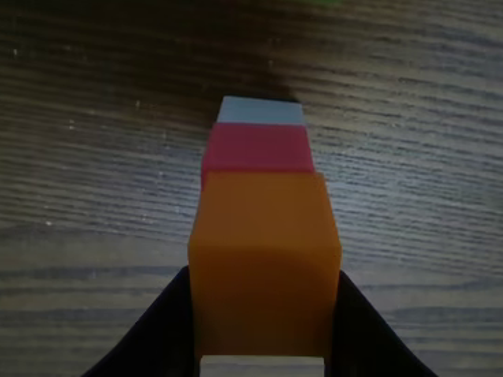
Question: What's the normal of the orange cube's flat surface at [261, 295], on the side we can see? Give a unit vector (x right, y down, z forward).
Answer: (-0.06, 0.39, -0.92)

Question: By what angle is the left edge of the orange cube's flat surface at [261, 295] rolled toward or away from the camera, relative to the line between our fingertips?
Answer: toward the camera by 1 deg

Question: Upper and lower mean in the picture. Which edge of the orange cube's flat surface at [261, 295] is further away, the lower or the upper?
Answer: the lower edge

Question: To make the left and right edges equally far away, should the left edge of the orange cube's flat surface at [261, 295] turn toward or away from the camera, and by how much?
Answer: turn it toward the camera by 3 deg

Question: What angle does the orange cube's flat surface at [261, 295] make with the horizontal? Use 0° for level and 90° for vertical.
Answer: 6 deg

